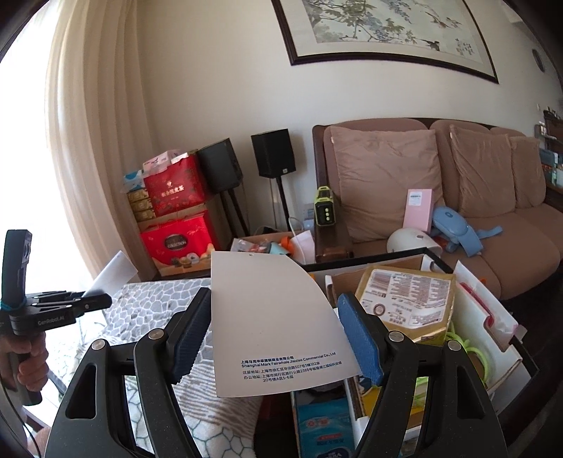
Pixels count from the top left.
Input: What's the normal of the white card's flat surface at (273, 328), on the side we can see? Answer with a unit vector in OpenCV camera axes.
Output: (0.14, -0.83, -0.53)
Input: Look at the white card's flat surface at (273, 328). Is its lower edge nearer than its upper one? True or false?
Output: True.
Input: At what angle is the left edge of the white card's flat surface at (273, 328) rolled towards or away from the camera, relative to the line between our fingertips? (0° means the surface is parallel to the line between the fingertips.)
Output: Towards by 7 degrees.
